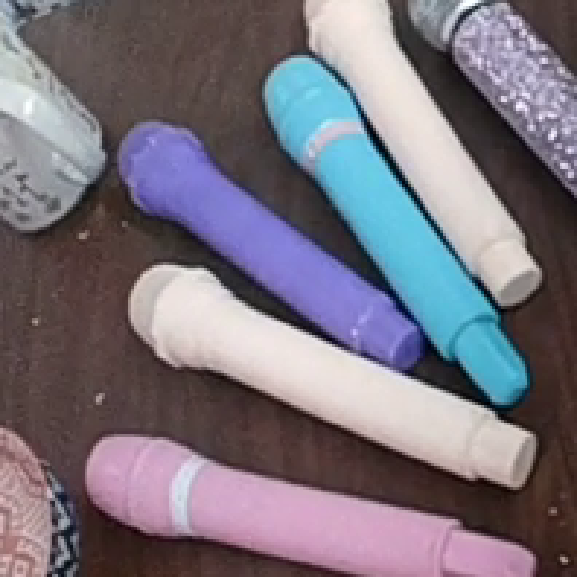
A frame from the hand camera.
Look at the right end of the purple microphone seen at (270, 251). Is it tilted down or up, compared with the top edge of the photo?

Down.

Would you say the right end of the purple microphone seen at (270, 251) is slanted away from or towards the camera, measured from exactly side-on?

Towards.

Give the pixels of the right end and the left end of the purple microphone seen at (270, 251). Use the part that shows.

(419, 358) and (126, 137)

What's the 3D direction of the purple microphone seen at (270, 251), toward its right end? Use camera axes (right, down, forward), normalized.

x=0.65, y=0.46, z=-0.61

